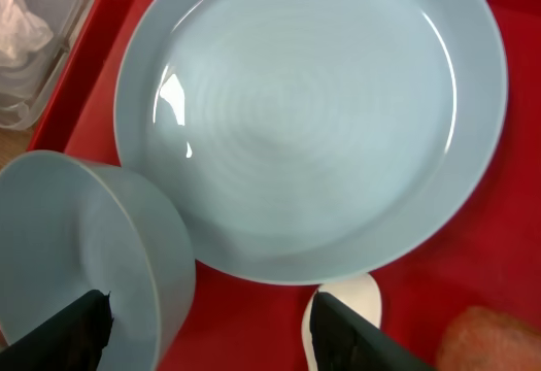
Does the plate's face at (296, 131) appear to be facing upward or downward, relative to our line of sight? Up
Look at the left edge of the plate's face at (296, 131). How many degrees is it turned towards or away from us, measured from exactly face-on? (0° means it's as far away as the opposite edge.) Away by 3°
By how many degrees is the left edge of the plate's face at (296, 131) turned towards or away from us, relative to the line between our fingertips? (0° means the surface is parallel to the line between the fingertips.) Away by 17°
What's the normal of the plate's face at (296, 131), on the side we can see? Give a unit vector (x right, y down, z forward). (-0.12, -0.11, -0.99)
